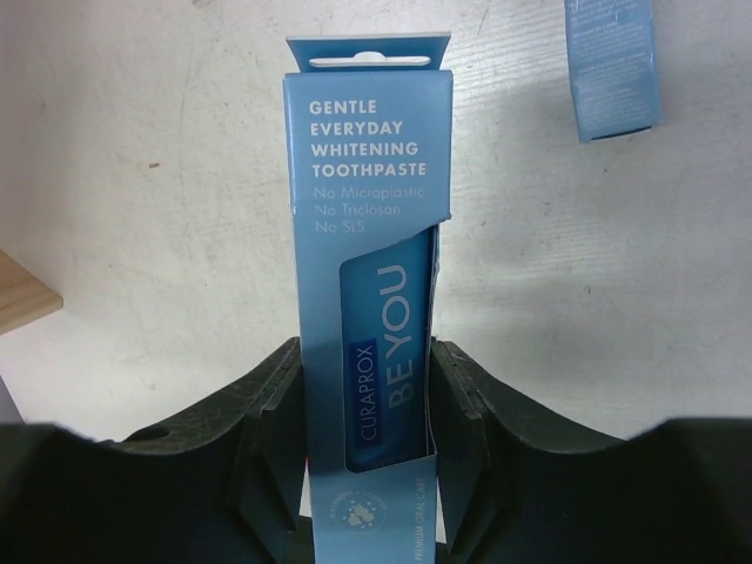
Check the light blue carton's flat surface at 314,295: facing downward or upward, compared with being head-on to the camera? downward
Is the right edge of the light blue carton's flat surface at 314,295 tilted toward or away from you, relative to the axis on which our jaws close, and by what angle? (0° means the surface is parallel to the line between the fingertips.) 0 degrees
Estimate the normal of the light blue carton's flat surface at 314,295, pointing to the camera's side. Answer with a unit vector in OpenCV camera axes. (0.01, 0.29, -0.96)
